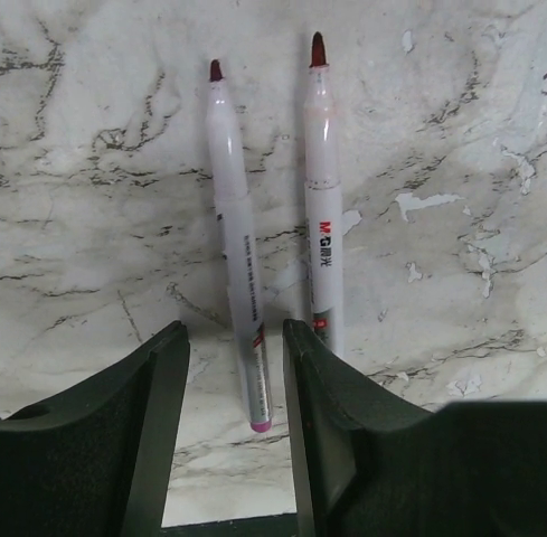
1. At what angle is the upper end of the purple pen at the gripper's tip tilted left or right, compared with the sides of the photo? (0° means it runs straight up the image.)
left by 7 deg
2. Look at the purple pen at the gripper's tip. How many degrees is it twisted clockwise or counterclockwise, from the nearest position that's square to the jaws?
counterclockwise by 6 deg
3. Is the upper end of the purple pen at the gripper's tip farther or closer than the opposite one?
closer
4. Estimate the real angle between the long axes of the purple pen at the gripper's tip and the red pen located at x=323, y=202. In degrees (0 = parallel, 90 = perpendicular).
5 deg
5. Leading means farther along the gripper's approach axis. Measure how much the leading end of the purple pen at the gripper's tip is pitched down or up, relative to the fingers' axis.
up by 72 deg
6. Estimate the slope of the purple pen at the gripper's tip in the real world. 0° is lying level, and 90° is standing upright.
3 deg
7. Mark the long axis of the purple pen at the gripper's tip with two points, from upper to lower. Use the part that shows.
x=214, y=59 and x=263, y=432
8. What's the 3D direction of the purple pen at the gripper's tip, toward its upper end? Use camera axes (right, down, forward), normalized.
(-0.07, -0.85, -0.53)
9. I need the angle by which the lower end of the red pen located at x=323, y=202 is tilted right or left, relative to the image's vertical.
right by 3 deg
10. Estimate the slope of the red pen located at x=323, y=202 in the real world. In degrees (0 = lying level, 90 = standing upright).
1 deg
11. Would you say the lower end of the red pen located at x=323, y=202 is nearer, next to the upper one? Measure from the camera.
no
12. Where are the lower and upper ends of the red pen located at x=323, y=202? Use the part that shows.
x=330, y=356 and x=315, y=33
